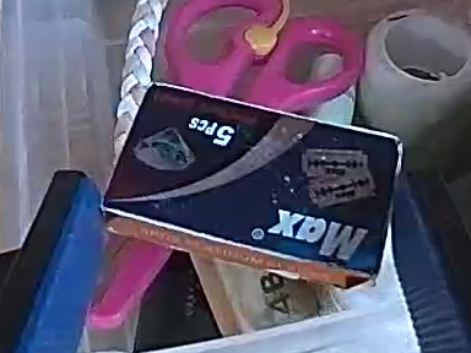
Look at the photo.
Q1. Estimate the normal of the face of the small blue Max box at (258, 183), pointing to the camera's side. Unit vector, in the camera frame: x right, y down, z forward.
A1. x=-0.02, y=-0.45, z=-0.89

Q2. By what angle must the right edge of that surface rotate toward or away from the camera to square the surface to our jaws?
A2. Turn it 1° away from the camera.

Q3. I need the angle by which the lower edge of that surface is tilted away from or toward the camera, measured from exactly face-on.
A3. 26° toward the camera.

